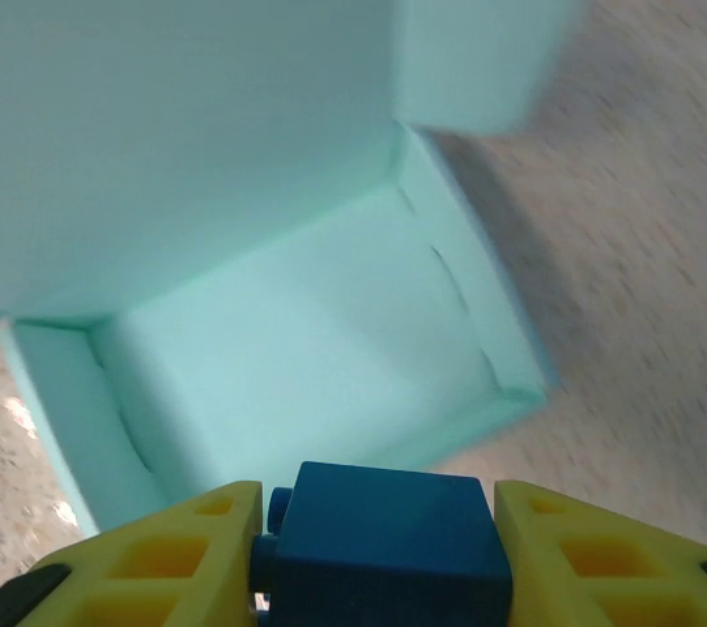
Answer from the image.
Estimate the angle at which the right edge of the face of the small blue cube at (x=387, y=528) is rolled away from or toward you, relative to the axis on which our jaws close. 6 degrees away
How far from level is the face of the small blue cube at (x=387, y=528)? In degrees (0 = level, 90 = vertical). 67 degrees
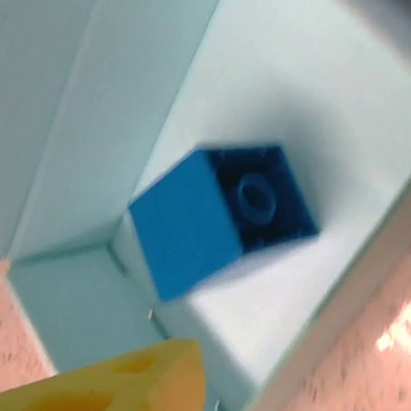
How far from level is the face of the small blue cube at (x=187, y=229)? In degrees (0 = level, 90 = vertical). 2 degrees
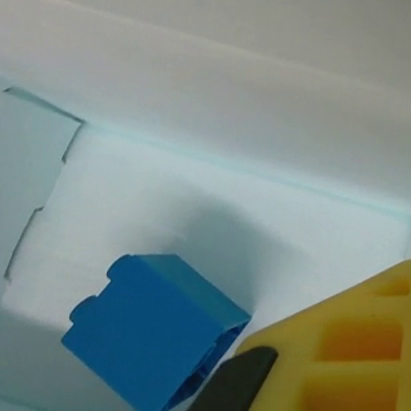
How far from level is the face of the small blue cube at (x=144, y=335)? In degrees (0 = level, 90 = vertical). 3 degrees
